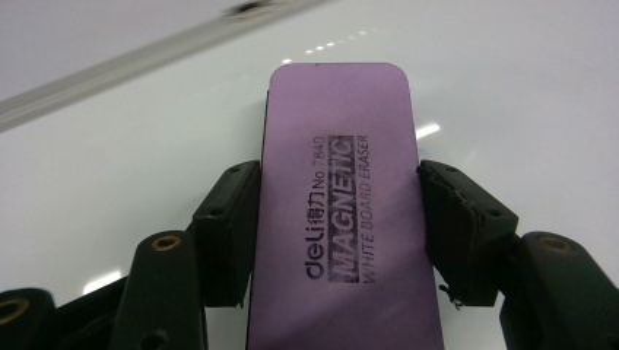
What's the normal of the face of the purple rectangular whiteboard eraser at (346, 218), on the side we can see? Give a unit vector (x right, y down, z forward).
[0.00, -0.40, -0.92]
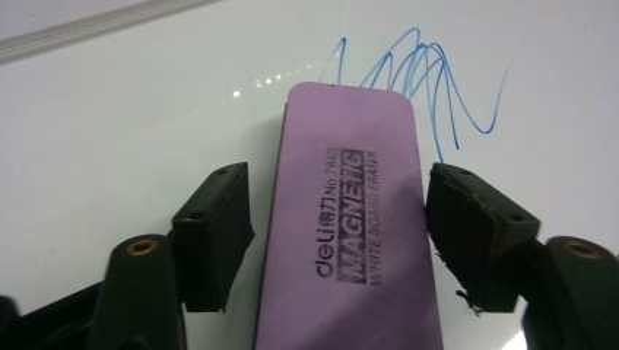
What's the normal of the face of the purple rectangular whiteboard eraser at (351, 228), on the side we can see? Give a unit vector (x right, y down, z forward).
[0.07, -0.49, -0.87]
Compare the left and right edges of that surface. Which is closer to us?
The left edge
